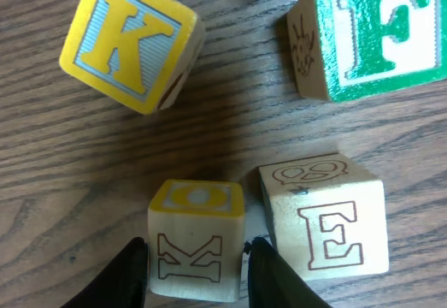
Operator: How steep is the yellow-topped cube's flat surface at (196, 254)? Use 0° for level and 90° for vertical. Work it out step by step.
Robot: Normal (right, down, forward): x=-0.06, y=0.15, z=-0.99
Up: x=-0.02, y=0.24, z=-0.97
Result: 6°
